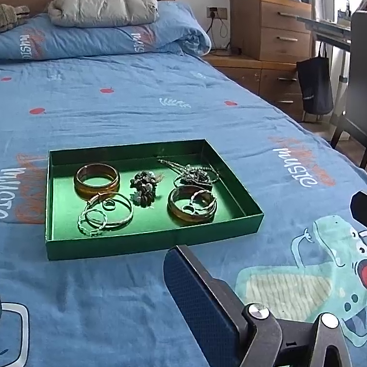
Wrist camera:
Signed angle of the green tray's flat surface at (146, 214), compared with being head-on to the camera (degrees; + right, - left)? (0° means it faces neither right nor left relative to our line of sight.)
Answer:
8
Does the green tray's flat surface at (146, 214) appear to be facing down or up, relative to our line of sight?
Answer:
Up.
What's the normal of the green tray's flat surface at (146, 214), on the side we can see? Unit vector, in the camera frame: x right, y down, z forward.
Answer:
(0.15, -0.80, -0.58)
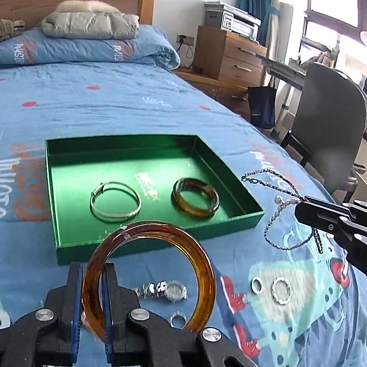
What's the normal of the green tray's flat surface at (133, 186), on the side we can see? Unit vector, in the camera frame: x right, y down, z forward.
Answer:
(0.30, -0.76, -0.58)
